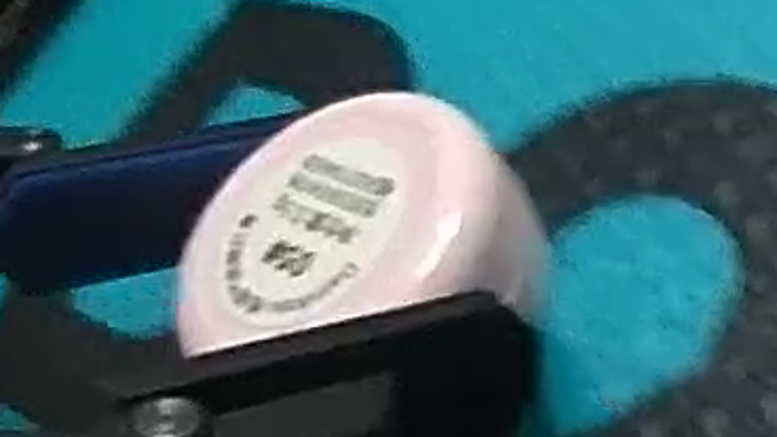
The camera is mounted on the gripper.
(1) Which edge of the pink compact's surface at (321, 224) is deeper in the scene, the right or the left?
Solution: left
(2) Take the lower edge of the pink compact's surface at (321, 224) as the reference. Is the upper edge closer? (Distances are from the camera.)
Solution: no
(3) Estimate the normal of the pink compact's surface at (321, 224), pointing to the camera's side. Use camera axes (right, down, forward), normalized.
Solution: (-0.49, -0.59, -0.64)
